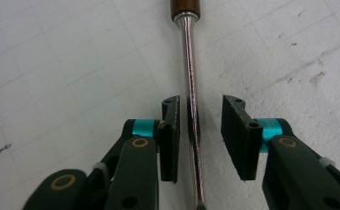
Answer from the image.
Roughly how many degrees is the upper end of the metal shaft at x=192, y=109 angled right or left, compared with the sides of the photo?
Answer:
left by 5°
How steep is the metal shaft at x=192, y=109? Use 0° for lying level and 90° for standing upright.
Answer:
1°
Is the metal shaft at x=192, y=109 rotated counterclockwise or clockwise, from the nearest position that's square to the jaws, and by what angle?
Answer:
counterclockwise by 5°
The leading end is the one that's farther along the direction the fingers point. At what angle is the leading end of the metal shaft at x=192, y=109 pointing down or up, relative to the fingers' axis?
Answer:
up by 68°
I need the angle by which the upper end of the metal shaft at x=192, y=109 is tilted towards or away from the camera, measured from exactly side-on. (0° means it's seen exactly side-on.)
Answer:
away from the camera by 4°
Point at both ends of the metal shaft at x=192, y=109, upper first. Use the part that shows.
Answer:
x=185, y=12 and x=200, y=209
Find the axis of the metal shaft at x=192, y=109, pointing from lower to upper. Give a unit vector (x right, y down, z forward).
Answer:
[-0.07, -0.99, 0.09]
